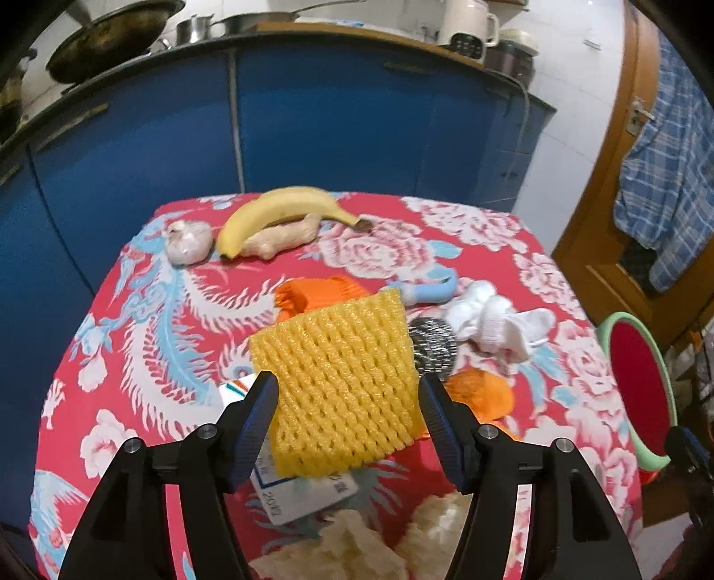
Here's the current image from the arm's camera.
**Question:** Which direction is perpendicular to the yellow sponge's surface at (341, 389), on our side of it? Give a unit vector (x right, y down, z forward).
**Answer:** x=0.11, y=-0.20, z=-0.97

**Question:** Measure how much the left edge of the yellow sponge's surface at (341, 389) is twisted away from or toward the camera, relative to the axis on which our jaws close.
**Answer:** 4° toward the camera

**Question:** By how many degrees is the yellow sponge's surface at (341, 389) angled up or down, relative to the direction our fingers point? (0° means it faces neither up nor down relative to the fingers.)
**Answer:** 24° up

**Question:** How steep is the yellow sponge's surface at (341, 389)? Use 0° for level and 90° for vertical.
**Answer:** 32°

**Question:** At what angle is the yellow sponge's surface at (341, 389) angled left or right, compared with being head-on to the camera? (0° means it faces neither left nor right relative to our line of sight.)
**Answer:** 3° right

